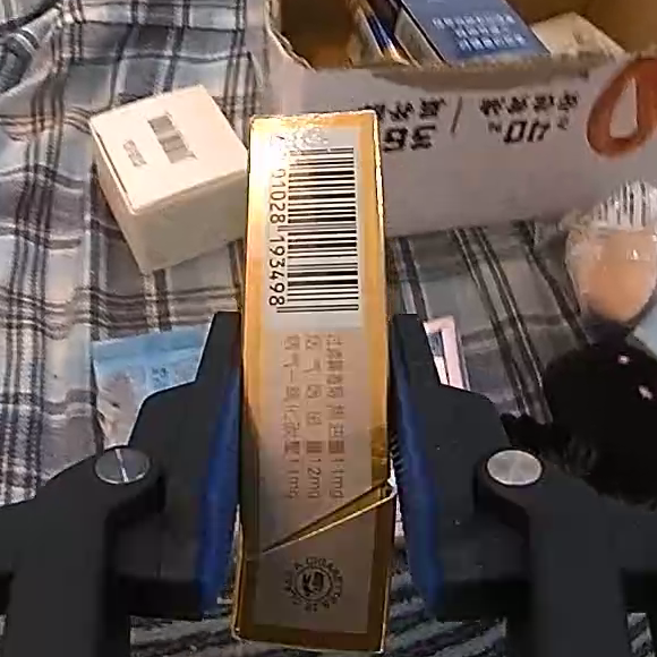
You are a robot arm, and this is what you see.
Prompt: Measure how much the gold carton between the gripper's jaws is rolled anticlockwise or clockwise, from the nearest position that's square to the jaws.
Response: Clockwise by 1 degree.

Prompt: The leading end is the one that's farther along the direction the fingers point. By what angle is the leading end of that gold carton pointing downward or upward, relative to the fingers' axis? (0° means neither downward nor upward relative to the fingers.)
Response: Upward by 52 degrees.

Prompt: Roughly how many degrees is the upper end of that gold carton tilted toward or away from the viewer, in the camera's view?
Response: Away from the viewer by 5 degrees.

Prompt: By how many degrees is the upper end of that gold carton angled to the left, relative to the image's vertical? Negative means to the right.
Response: -1

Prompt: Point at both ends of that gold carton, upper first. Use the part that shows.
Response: (315, 111) and (309, 653)

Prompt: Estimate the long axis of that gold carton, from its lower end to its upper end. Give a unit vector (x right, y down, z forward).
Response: [0.00, -0.99, 0.15]

